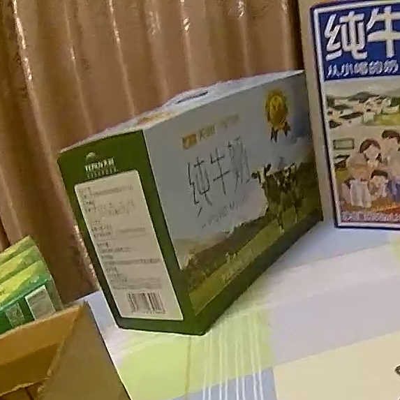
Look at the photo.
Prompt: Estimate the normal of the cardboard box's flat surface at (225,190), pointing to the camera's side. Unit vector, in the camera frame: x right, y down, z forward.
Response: (0.76, -0.04, -0.65)

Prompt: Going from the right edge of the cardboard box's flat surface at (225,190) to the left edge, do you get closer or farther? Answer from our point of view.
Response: closer

